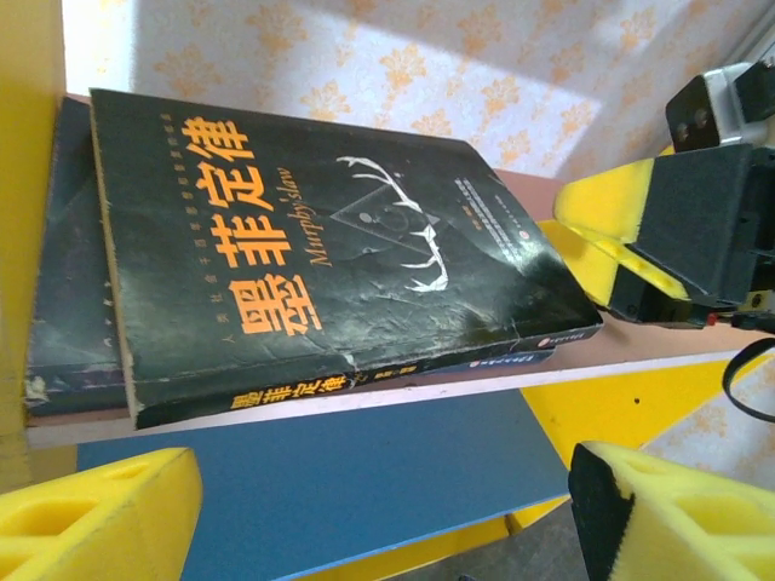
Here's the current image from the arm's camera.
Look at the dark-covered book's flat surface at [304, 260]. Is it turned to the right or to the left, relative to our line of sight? Right
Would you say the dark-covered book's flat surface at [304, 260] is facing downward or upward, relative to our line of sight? Up
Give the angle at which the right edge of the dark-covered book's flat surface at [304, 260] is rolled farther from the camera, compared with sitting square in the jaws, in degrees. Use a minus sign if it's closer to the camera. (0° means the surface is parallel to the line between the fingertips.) 24
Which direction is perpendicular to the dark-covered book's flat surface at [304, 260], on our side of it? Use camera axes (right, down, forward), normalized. (0.39, -0.61, -0.69)
